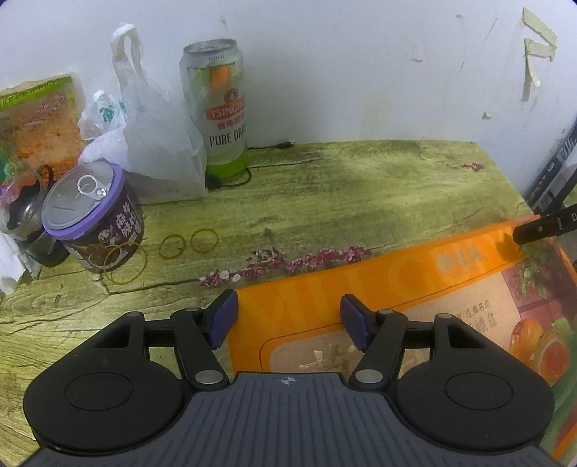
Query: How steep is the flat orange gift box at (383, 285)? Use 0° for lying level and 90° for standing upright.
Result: 5°
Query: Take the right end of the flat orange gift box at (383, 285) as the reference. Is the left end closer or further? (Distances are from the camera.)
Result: closer
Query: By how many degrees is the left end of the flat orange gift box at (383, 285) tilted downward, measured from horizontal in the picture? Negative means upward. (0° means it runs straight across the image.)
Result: 17
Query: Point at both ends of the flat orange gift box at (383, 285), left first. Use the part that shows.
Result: (220, 324) and (537, 227)
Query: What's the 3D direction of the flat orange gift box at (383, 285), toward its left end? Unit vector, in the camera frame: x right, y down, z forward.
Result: [-0.95, 0.15, -0.27]
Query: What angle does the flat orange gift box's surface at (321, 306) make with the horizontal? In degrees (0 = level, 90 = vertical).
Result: 3°
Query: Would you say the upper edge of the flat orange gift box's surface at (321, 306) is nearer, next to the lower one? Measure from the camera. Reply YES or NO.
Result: NO
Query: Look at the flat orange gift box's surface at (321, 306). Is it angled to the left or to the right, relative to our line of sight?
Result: to the right
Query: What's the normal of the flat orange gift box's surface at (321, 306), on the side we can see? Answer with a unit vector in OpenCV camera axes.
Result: [0.10, -0.58, -0.81]
